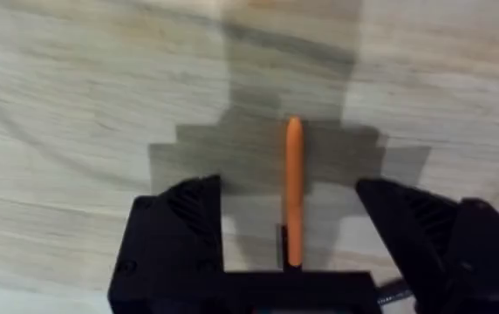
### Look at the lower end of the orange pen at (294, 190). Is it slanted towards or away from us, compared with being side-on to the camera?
Away

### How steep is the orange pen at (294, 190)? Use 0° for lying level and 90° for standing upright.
2 deg

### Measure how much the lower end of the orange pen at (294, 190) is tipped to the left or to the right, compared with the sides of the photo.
0 deg

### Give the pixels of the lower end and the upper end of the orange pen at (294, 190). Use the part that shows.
(294, 267) and (294, 117)

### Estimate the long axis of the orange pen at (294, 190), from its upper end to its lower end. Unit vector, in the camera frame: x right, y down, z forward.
(0.06, 0.90, 0.44)

